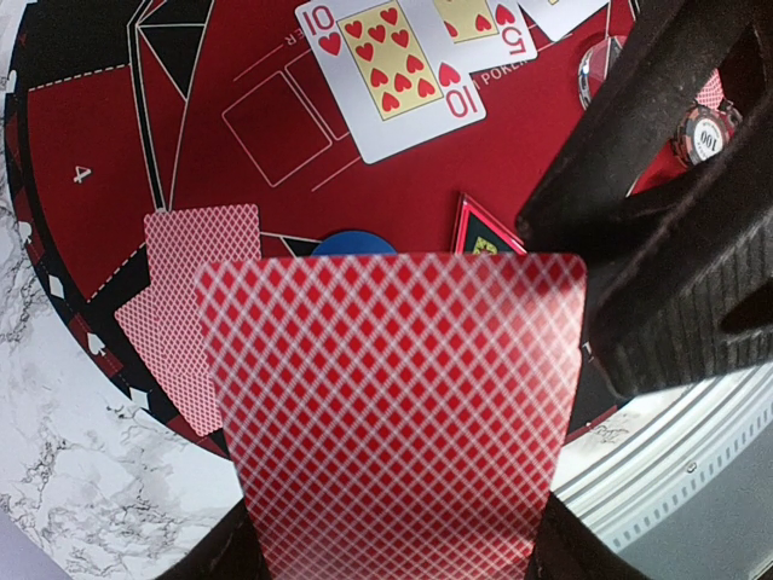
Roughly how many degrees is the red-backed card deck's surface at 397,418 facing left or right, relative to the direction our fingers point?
Right by 1°.
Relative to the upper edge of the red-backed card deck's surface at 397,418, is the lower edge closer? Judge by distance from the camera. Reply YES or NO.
NO
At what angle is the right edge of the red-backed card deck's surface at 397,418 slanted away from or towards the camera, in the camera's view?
Away by 1°.
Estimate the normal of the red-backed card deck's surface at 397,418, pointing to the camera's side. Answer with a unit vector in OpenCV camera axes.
[-0.01, 0.25, -0.97]
